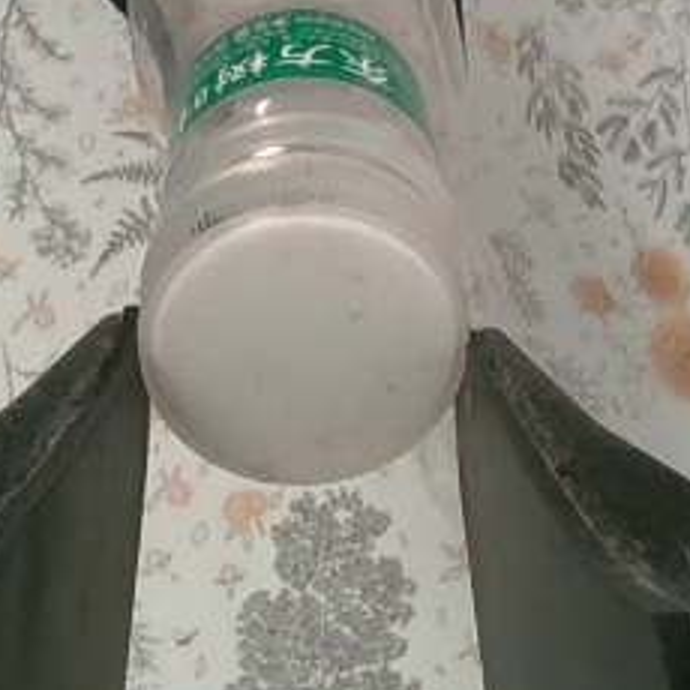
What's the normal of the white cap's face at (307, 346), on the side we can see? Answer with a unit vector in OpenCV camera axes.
(0.03, 0.49, -0.87)
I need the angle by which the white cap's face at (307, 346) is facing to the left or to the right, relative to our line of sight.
0 deg
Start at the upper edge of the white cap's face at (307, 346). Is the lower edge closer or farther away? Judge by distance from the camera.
Farther away
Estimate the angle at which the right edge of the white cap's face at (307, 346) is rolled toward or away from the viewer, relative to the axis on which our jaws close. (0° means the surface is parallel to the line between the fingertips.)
1 deg away from the viewer
